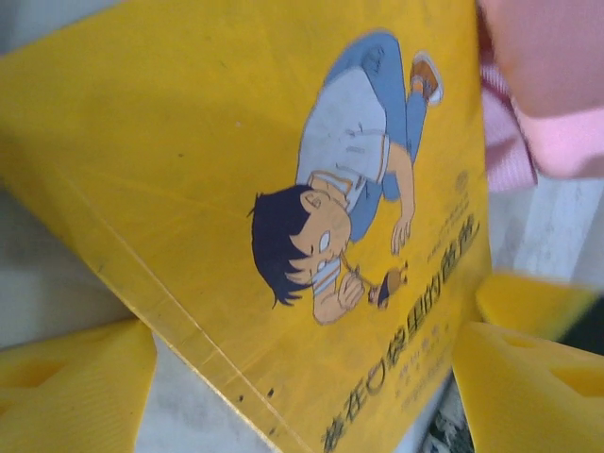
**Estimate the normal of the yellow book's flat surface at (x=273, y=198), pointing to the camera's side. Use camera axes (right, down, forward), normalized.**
[0.64, 0.25, -0.73]

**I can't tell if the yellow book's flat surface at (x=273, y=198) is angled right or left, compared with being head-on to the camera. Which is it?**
right

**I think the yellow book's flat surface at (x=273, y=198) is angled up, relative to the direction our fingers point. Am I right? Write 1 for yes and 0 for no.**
1

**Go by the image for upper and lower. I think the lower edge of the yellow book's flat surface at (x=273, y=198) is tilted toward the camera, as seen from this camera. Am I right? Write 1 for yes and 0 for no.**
0

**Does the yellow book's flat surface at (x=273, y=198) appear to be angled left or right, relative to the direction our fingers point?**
right

